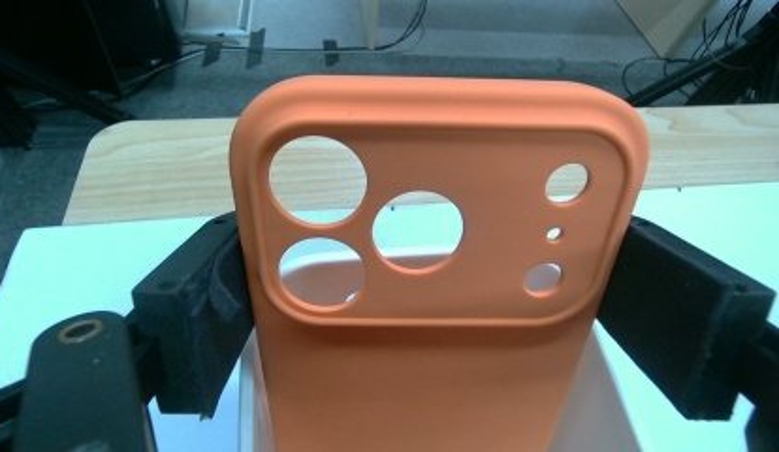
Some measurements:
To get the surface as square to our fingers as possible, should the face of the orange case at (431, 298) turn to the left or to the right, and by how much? turn it left by 1 degree
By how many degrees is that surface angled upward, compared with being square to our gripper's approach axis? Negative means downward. -8
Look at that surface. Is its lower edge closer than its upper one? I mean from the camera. nope
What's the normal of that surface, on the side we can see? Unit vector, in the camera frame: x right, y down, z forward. [0.04, 0.43, -0.90]
